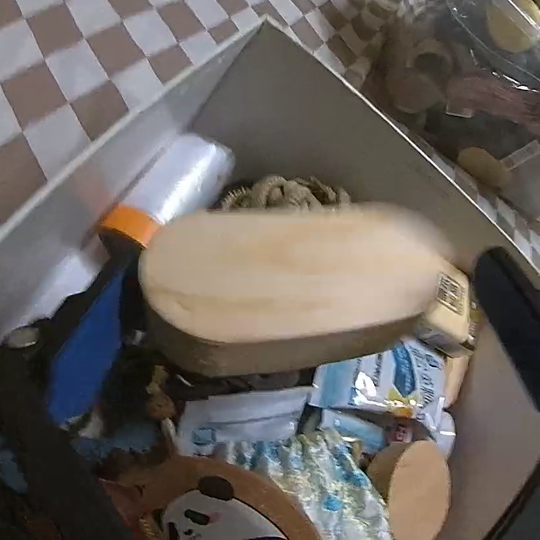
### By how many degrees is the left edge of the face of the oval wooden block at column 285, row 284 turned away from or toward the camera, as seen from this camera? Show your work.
Normal (right, down, forward): [0.01, -0.52, -0.85]
Result: Toward the camera by 2°

